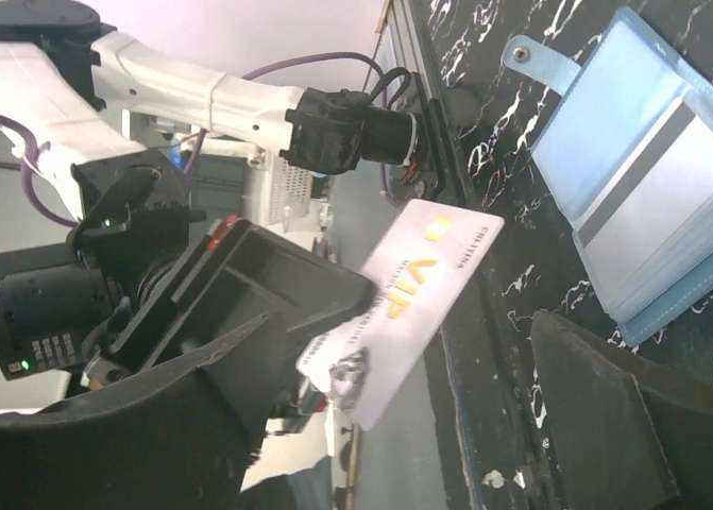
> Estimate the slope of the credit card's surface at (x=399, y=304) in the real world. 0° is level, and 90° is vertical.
38°.
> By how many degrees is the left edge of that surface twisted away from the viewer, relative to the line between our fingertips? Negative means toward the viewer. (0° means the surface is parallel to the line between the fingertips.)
33
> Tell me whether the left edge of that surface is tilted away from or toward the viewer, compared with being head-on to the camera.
Away.
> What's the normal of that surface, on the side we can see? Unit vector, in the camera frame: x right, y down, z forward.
[-0.62, -0.50, -0.61]
